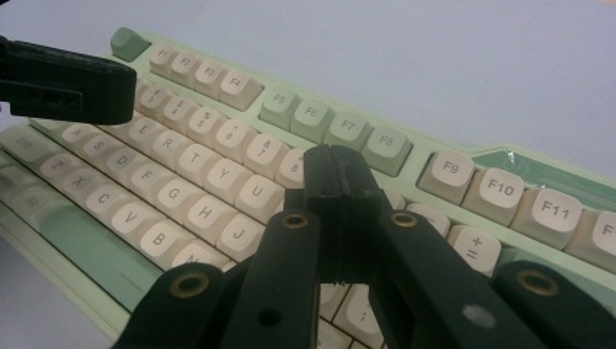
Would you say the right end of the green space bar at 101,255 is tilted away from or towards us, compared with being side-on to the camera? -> Towards us.
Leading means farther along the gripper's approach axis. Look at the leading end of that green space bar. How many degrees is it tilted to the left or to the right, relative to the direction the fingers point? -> 62° to the left.
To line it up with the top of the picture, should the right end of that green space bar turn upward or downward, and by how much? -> Turn it 37° upward.
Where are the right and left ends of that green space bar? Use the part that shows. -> 148,291 and 49,215
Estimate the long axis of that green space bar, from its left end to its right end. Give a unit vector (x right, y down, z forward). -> (0.85, 0.38, -0.36)
